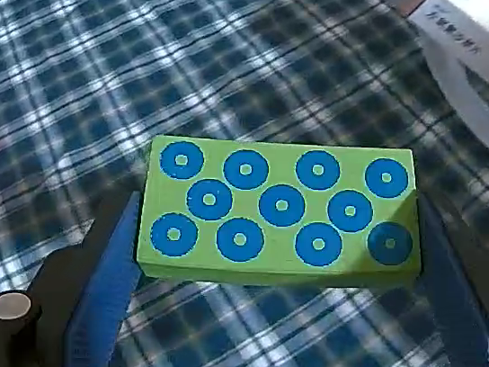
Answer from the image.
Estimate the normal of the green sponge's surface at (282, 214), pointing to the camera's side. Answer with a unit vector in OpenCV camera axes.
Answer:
[0.02, -0.35, -0.94]
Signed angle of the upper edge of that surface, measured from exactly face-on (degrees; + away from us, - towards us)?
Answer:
17
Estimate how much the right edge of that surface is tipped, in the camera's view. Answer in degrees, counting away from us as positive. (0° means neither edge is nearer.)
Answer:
5
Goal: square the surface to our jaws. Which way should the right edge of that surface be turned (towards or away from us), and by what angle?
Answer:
Turn it 4 deg towards us.
